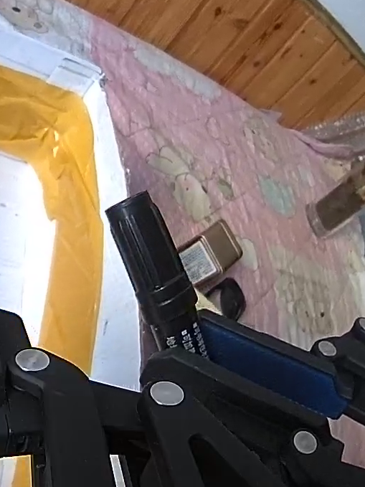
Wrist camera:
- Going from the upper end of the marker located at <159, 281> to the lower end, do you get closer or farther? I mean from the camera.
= farther
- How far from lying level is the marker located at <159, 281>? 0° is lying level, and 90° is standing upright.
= 12 degrees
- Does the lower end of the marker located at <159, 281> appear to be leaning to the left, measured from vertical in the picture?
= nope
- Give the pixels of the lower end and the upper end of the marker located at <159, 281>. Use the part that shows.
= <185, 364> and <127, 198>
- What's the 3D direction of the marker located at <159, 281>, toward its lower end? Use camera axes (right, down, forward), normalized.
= [0.37, 0.91, 0.17]
